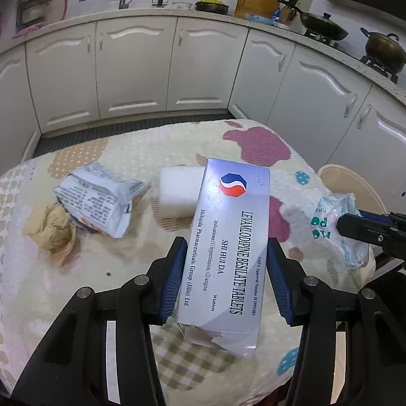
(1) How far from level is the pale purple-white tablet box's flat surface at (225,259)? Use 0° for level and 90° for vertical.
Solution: 12 deg.
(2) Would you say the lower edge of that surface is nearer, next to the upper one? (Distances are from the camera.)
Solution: Yes.
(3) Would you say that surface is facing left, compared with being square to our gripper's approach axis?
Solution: No.
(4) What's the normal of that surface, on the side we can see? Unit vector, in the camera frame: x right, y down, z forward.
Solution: (0.03, -0.46, -0.89)
